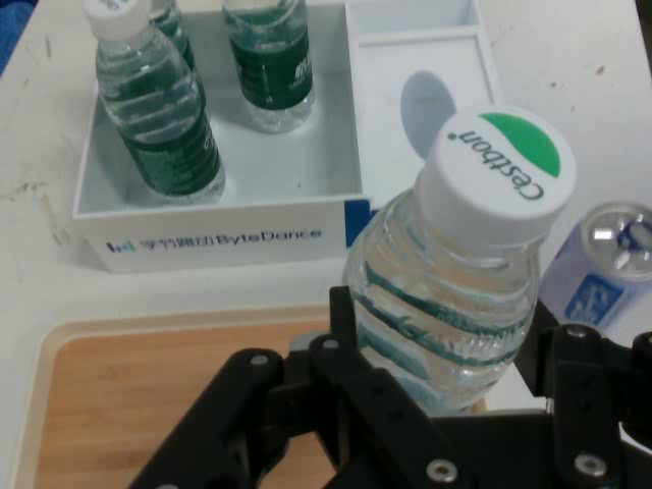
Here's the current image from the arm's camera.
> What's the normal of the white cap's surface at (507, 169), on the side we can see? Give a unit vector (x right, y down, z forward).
(0.01, -0.58, -0.82)
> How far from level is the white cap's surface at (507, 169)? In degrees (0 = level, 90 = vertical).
6°
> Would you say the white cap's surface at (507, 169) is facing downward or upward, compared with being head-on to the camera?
upward
